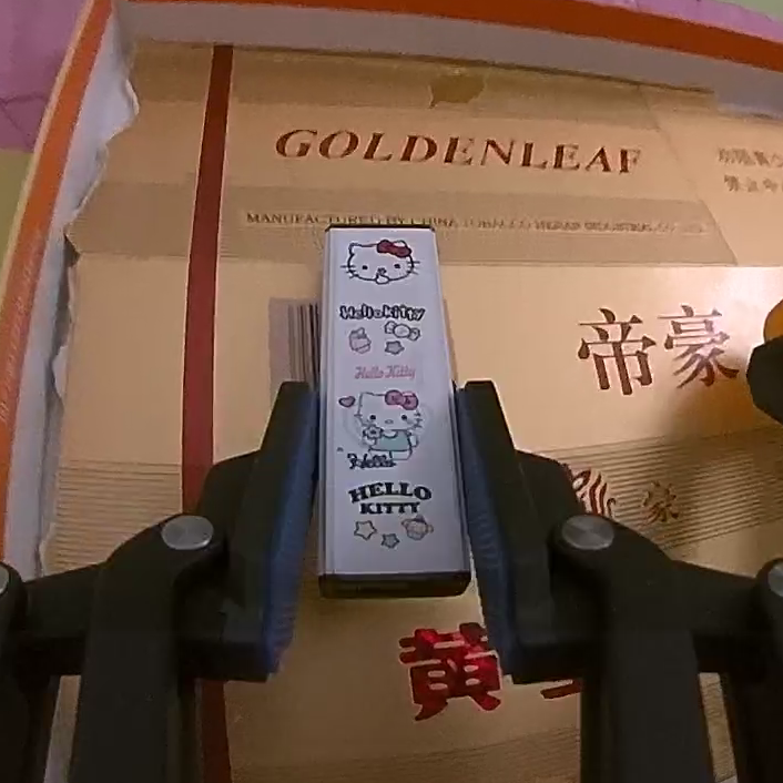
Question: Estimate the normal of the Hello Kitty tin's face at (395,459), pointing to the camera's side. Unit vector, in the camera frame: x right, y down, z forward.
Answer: (0.07, -0.44, -0.90)

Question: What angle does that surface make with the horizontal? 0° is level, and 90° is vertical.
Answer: 6 deg

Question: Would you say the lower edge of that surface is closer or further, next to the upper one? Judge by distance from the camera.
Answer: Closer

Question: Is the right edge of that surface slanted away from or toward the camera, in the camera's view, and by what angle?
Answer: Away from the camera by 4 deg

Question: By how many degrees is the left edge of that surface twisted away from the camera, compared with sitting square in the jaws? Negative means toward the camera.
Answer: -3

